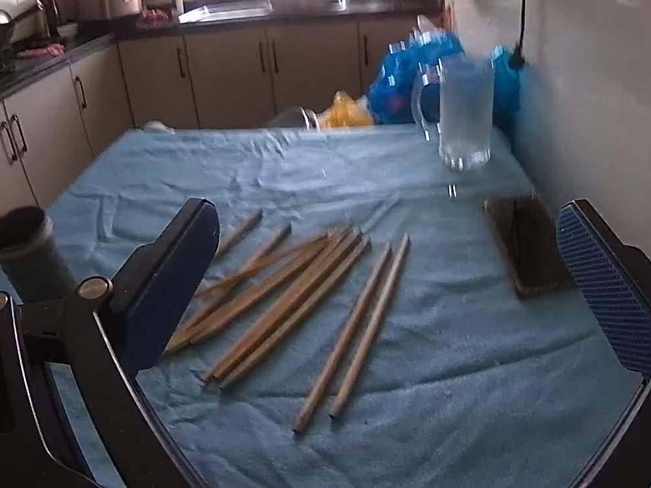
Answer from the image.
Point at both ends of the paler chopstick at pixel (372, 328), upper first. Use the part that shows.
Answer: (409, 234) and (333, 418)
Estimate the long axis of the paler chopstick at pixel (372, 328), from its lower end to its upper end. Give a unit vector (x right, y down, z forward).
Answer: [0.39, -0.62, 0.68]
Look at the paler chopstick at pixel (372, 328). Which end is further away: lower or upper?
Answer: The upper end.
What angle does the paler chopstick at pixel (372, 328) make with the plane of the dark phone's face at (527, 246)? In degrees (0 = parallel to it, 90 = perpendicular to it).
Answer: 2°.
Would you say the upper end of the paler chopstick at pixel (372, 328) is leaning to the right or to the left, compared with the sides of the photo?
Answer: To the right.
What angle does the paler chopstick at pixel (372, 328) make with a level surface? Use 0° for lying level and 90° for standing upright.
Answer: 1°.
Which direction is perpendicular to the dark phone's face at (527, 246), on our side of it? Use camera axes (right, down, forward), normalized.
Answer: [-0.17, -0.75, -0.64]
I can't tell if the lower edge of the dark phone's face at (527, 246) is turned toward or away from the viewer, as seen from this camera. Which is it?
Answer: Toward the viewer.
